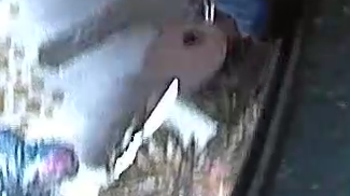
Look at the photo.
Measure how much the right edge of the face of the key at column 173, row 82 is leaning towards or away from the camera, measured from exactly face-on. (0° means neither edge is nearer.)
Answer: 16 deg away
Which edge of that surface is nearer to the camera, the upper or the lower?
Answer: Lower
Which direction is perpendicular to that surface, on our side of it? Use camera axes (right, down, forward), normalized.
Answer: [0.28, -0.16, -0.95]
